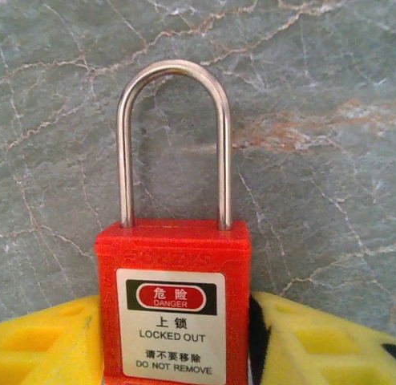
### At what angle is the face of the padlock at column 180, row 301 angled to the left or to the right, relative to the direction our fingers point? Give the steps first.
Normal (right, down, forward): x=-0.12, y=0.15, z=-0.98
Fingers: x=-0.06, y=-0.43, z=0.90
Result: 11 degrees left.

